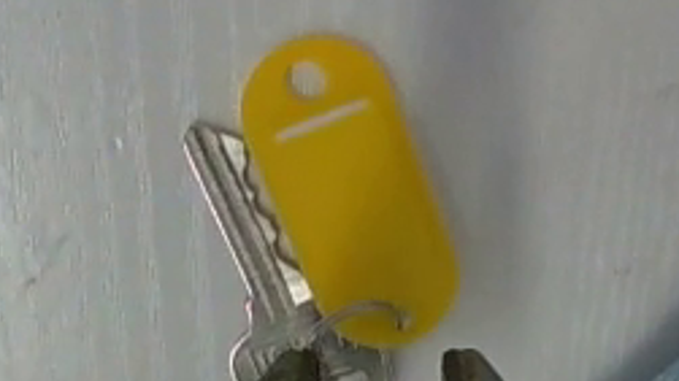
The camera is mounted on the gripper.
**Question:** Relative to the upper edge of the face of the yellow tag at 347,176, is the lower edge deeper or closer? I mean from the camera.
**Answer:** deeper

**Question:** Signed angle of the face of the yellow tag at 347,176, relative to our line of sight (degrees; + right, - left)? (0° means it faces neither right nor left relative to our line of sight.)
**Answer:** 1

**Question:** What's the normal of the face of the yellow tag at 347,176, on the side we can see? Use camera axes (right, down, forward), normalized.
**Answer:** x=0.01, y=0.23, z=-0.97

